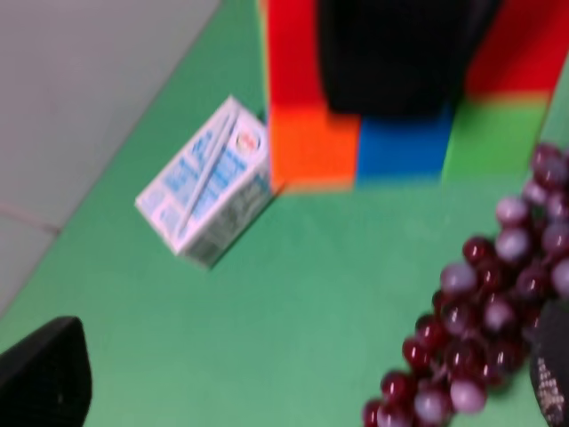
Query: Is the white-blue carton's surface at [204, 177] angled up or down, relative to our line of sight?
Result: up
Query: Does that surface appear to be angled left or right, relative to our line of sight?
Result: left
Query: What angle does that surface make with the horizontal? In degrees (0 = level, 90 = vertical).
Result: 1 degree
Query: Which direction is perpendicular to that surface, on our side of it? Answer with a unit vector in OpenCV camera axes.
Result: [-0.40, -0.36, -0.85]
